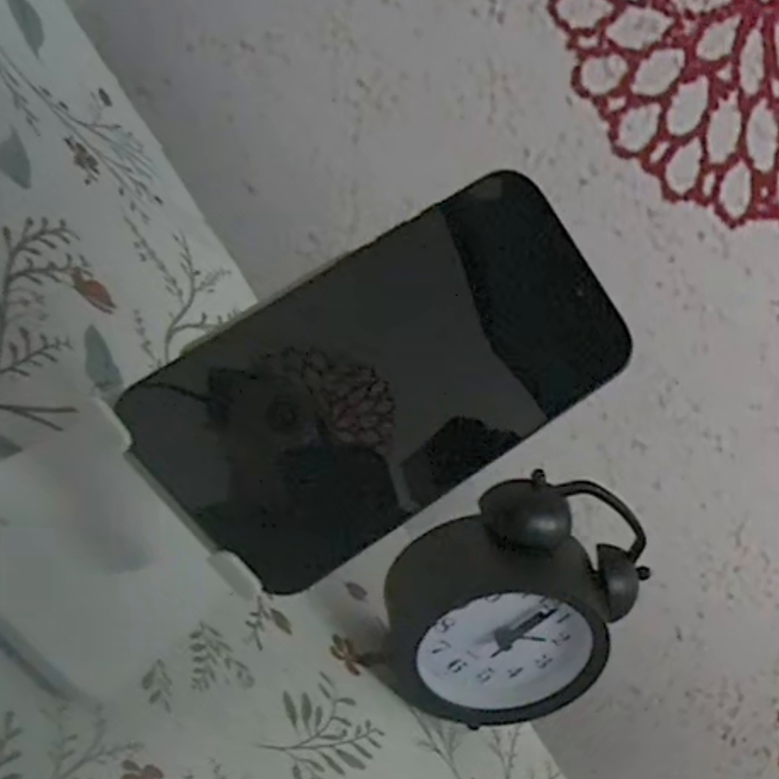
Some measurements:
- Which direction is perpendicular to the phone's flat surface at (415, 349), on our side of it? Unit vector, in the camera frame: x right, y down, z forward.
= [0.08, 0.02, -1.00]
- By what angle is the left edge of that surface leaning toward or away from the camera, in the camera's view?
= toward by 6 deg
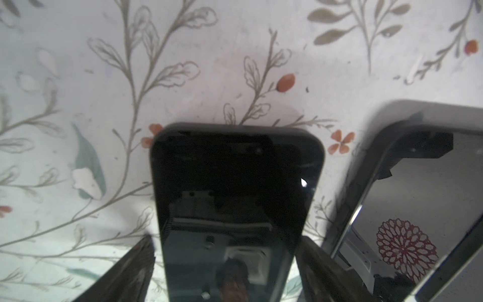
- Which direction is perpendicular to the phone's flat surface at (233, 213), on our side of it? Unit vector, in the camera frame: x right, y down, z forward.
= [0.13, 0.40, -0.91]
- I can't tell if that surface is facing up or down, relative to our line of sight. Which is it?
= down
